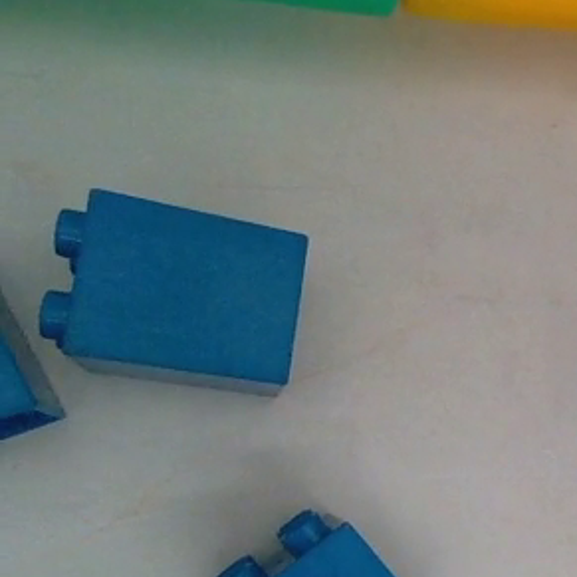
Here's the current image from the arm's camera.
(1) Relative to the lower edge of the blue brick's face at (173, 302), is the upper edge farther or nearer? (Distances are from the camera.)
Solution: farther
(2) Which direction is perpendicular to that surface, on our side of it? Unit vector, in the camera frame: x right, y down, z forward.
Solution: (0.08, -0.20, -0.98)
